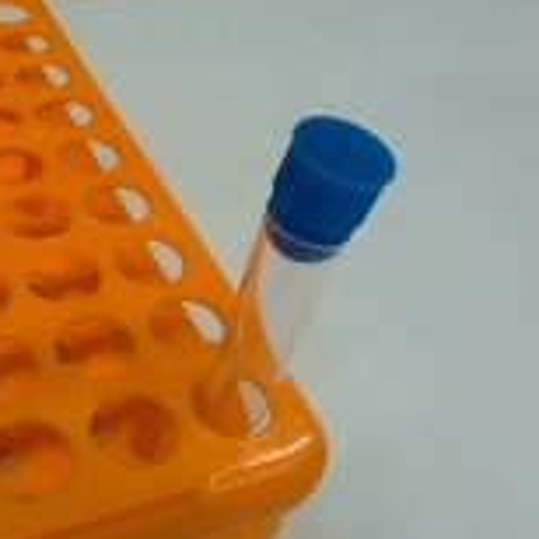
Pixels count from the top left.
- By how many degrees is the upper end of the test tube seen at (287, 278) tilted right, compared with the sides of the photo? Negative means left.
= 23
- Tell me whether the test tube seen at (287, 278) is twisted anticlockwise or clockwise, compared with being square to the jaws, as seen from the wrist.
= clockwise
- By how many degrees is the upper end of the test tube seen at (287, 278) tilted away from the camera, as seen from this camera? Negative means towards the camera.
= -49
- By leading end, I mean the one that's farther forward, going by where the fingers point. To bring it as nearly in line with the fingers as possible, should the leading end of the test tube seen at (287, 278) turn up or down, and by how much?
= turn it 60° up
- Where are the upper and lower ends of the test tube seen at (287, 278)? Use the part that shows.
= (352, 123) and (222, 432)
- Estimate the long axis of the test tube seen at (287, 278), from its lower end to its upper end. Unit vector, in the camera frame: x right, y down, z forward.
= x=0.25, y=-0.65, z=-0.72
